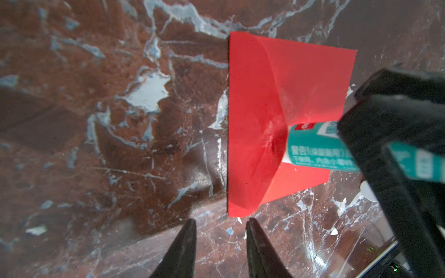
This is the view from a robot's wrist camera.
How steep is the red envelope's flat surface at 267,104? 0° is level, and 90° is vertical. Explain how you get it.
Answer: Normal (right, down, forward): x=0.40, y=0.26, z=-0.88
Up: x=0.40, y=0.27, z=-0.88
Result: 1°
